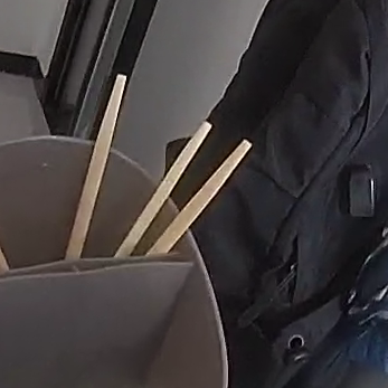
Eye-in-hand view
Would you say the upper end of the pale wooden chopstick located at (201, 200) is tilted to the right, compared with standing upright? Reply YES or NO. YES
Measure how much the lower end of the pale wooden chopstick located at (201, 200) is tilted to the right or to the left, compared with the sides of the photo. To the left by 40 degrees.
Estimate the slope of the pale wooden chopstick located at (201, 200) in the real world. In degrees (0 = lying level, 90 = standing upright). 69 degrees.
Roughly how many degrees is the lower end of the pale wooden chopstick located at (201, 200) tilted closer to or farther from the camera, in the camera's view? Farther from the camera by 6 degrees.
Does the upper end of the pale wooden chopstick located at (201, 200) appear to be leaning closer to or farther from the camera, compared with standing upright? Farther from the camera.
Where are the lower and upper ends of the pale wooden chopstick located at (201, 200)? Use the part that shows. (152, 258) and (249, 142)
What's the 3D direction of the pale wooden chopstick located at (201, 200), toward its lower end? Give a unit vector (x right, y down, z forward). (-0.63, 0.77, 0.11)
